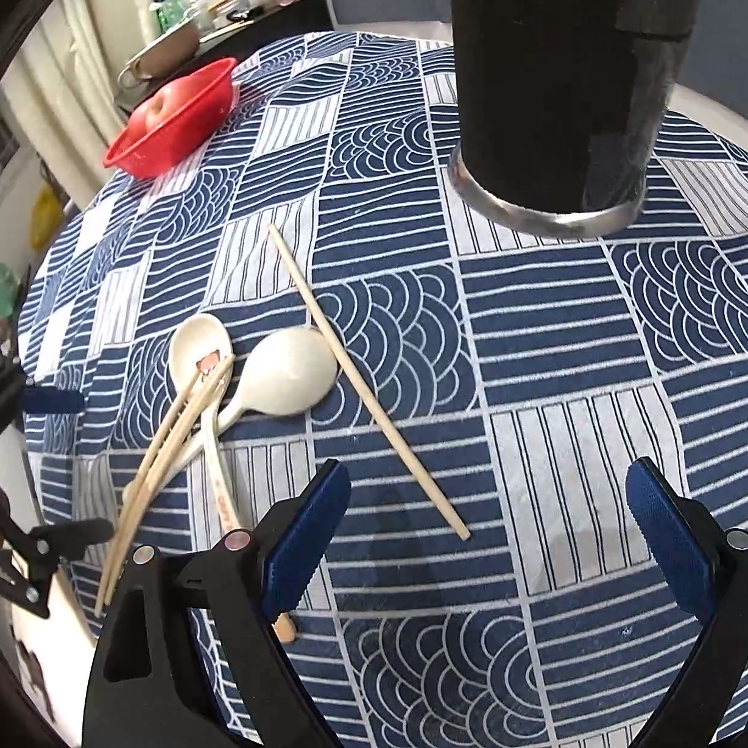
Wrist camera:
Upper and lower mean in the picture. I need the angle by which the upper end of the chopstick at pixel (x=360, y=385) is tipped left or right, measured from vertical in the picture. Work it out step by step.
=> Ends: upper (x=269, y=222); lower (x=469, y=538)
Result: 32° left.
